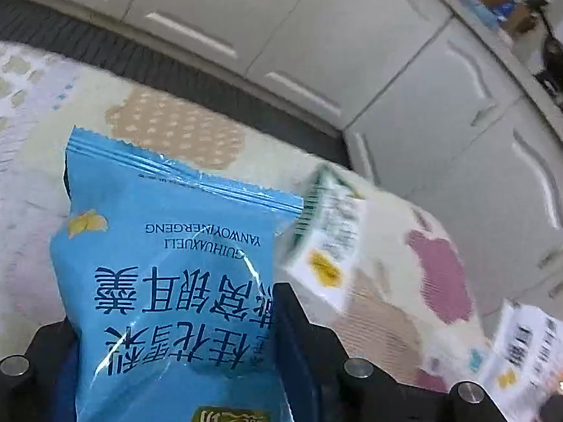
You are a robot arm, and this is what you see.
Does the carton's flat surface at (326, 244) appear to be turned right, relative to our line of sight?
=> yes
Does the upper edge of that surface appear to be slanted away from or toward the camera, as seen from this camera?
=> away
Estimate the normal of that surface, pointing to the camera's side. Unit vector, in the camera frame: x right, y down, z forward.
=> [0.62, -0.51, -0.60]
